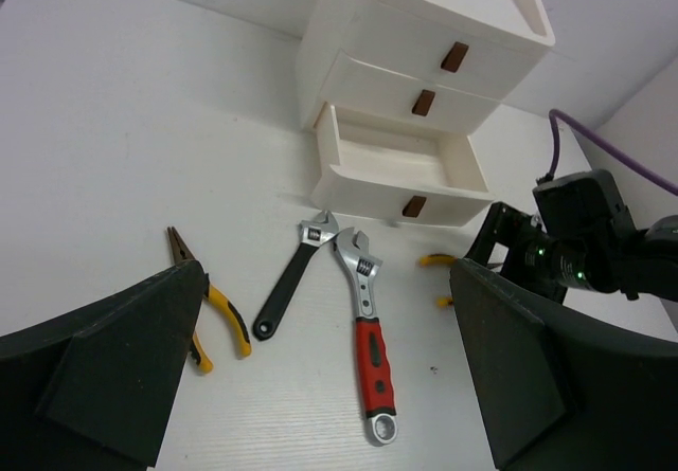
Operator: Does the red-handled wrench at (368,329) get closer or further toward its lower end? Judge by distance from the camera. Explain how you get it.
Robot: Ends: lower (383,444); upper (354,227)
Axis, upper to lower (right, down, forward): x=0.09, y=0.85, z=-0.51
Result: Closer.
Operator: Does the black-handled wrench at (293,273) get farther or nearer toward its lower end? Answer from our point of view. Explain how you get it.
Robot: Ends: lower (257,338); upper (328,211)
Axis, upper to lower (right, down, forward): x=-0.35, y=0.71, z=-0.61
Result: Nearer.
